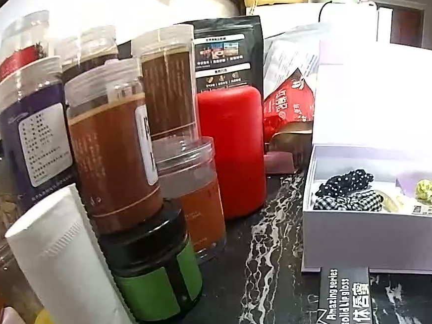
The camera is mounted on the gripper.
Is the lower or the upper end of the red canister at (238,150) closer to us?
Upper

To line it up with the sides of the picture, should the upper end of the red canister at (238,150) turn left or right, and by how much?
Turn it right by 8 degrees

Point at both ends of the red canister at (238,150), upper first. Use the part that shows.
(230,86) and (247,214)

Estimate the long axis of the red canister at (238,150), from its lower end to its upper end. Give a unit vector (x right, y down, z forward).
x=-0.20, y=-0.95, z=-0.25

